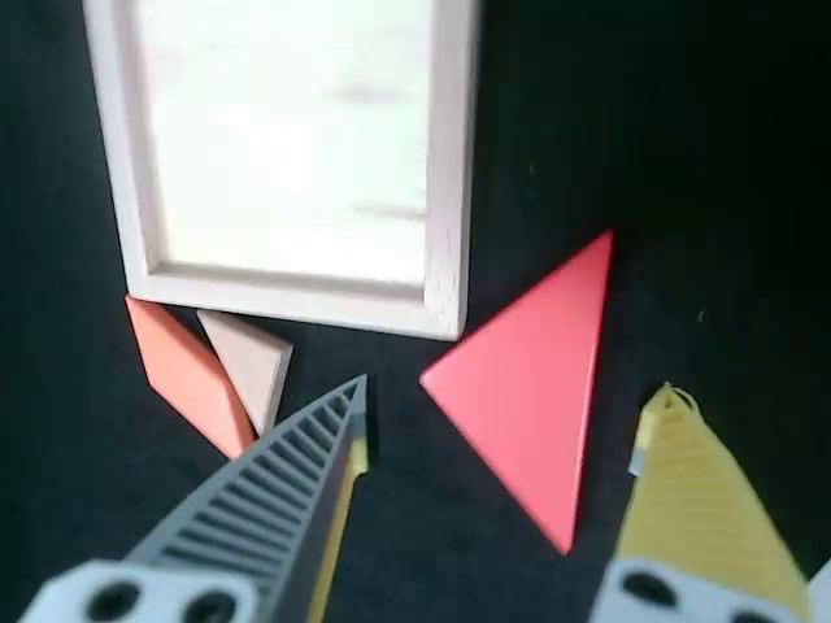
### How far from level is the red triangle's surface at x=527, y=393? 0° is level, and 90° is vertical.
1°

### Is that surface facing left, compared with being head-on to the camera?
yes

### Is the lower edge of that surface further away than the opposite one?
yes

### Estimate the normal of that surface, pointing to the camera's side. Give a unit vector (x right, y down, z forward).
[-0.36, 0.32, -0.88]

